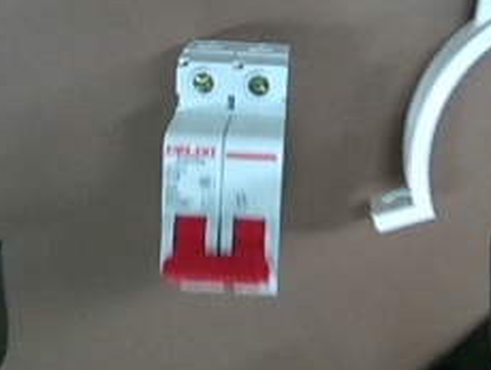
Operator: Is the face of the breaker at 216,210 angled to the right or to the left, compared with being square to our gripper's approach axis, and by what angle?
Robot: 3° right
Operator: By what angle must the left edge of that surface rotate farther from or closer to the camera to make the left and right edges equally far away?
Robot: turn it 3° closer to the camera
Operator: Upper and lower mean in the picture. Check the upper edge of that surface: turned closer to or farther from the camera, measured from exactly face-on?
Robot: closer
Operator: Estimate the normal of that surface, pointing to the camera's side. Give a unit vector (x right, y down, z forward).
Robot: (-0.01, 0.14, -0.99)
